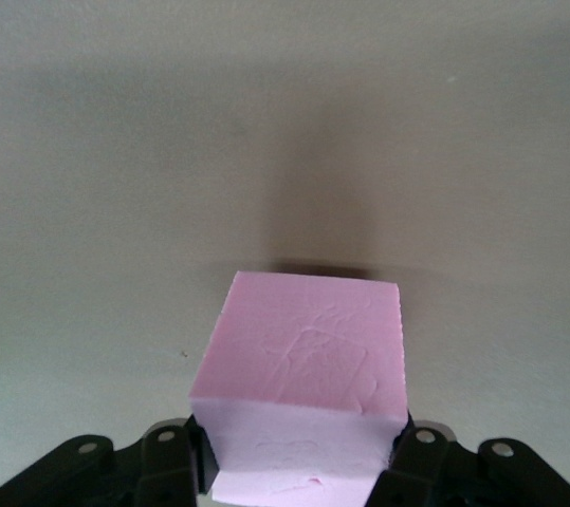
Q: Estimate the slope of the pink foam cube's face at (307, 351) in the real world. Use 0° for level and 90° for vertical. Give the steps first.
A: Normal (right, down, forward): [-0.03, -0.75, -0.66]
Up: [-0.15, 0.51, -0.85]
Result: 79°
